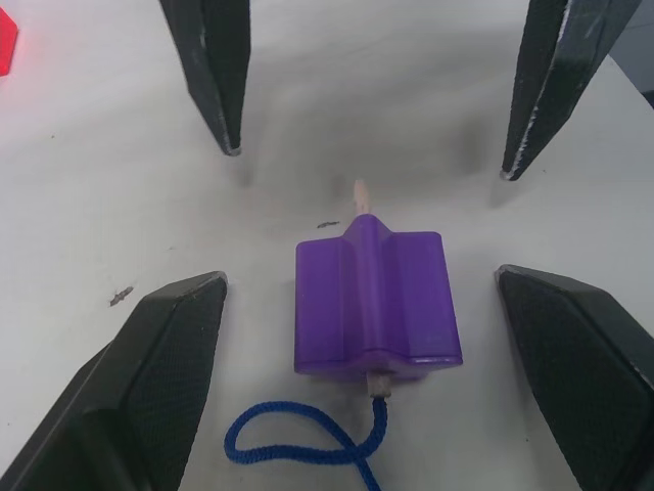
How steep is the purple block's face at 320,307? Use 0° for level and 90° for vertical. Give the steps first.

Normal (right, down, forward): x=-0.16, y=-0.47, z=-0.87
Up: x=-0.13, y=-0.44, z=-0.89
Result: 3 degrees

